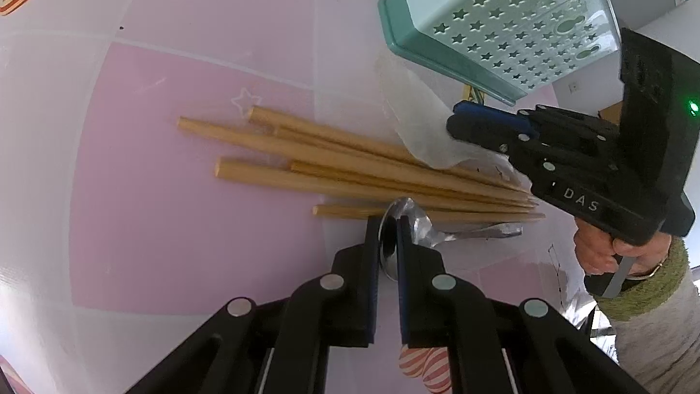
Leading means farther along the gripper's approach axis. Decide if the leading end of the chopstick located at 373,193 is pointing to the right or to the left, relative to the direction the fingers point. To the right
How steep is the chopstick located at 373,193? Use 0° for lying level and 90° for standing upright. 1 deg
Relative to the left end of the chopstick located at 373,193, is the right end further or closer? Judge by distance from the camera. Further
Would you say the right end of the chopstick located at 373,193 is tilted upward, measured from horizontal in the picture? No
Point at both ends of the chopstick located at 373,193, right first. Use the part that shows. 531,212 and 215,166
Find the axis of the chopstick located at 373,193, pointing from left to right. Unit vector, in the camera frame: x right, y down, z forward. (0.85, 0.11, 0.52)
